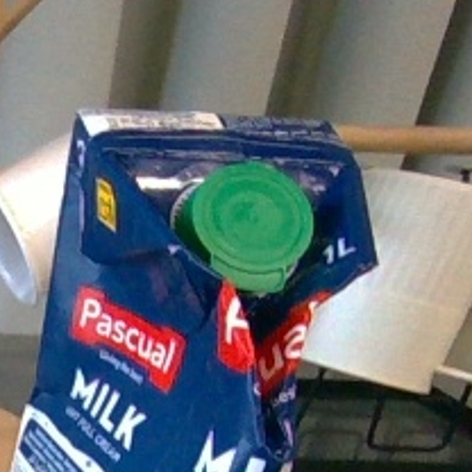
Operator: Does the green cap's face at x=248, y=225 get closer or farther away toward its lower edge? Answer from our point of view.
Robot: closer
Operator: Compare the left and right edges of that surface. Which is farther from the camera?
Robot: the right edge
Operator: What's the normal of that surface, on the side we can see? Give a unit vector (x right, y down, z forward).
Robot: (0.34, -0.48, -0.81)
